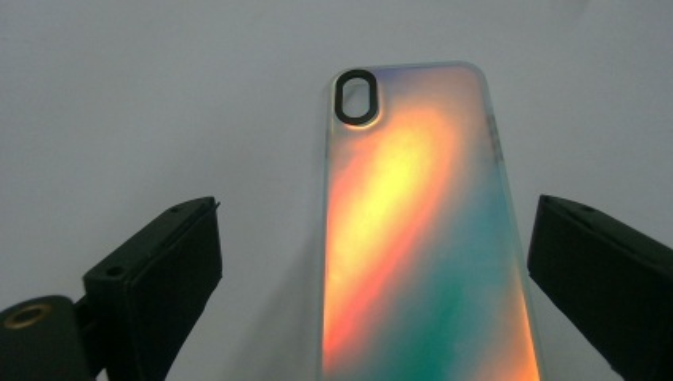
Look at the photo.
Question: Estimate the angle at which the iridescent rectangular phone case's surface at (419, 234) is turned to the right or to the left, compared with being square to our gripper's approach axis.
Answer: left by 7°

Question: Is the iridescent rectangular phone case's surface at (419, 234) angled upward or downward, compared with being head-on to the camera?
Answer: up

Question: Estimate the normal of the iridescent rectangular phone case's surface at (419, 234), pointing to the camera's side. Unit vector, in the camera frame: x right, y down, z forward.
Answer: x=-0.10, y=-0.42, z=-0.90

